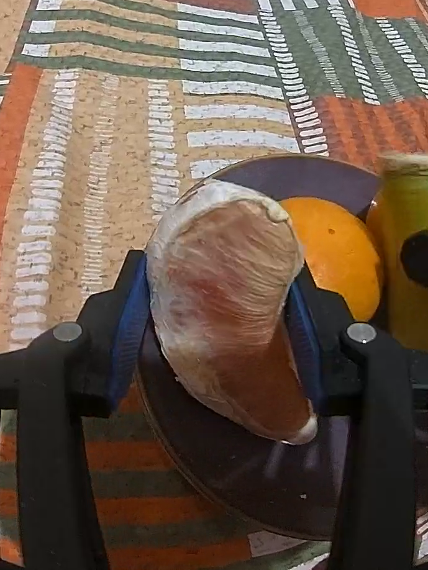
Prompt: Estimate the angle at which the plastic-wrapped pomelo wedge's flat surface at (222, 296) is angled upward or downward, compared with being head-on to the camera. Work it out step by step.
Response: Normal (right, down, forward): (-0.21, 0.30, -0.93)
Result: 20 degrees down

